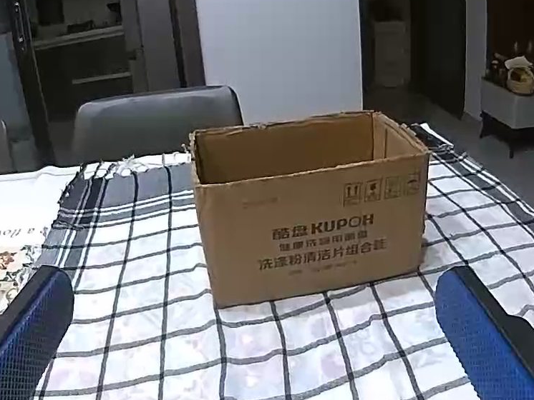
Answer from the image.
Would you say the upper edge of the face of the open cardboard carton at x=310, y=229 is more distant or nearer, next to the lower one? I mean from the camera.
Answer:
nearer
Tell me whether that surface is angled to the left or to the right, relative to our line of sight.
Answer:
to the right
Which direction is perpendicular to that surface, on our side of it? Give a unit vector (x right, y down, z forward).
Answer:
(0.16, 0.49, -0.86)
